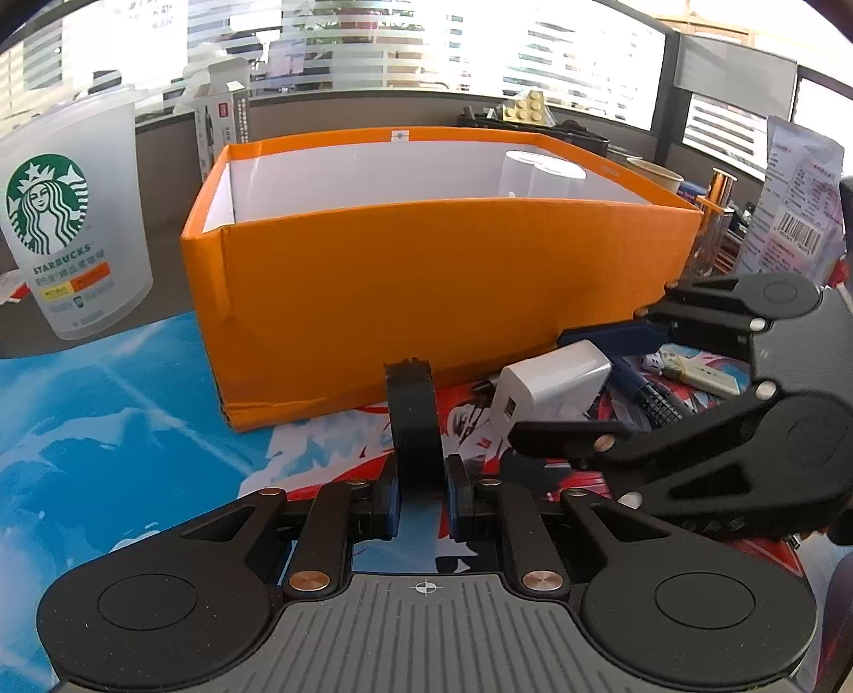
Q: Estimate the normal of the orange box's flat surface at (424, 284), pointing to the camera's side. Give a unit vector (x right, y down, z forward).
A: (0.35, 0.60, -0.72)
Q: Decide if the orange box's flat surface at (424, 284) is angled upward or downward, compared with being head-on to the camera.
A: Downward.
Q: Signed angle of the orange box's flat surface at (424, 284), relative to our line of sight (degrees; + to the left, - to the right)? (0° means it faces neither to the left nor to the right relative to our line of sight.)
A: -23
